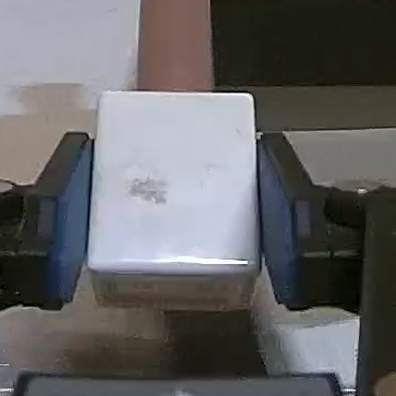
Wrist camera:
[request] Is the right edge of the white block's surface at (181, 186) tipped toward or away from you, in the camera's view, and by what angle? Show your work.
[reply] Normal (right, down, forward): [-0.02, -0.51, -0.86]
Result: 2 deg toward me
